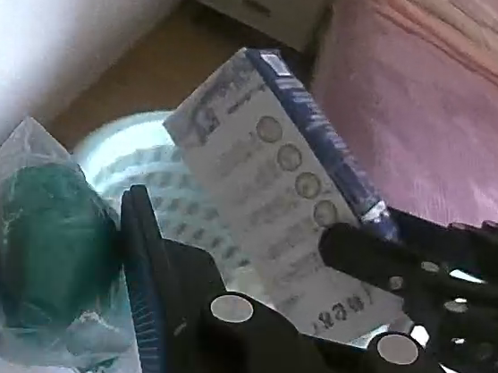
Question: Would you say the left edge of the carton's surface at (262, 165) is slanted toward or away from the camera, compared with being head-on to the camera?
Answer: Away

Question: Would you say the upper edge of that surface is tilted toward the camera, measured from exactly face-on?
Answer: Yes

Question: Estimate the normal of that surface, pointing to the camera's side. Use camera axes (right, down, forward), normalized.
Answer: x=-0.44, y=0.16, z=-0.89

